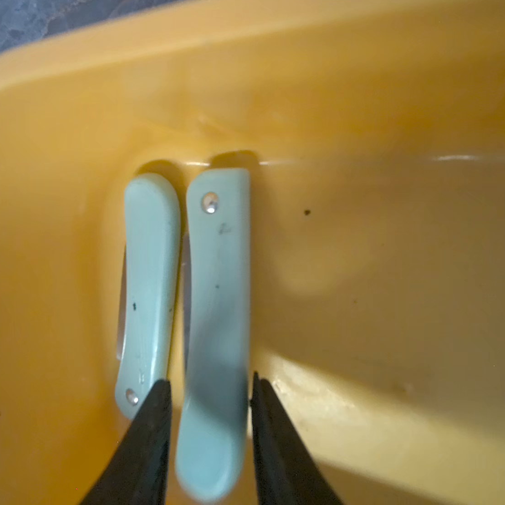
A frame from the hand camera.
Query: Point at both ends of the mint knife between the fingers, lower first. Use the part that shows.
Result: column 211, row 503 and column 224, row 167
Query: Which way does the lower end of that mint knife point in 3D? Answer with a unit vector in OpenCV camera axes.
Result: x=-0.04, y=1.00, z=-0.01
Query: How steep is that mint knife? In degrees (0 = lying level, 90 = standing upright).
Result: 14 deg
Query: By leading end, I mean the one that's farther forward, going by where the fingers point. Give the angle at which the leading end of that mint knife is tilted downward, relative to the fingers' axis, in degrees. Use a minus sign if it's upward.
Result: -59
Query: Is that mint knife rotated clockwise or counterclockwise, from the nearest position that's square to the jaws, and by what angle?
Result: clockwise by 2 deg
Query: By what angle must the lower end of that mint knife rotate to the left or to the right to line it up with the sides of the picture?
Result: turn it to the right by 2 deg
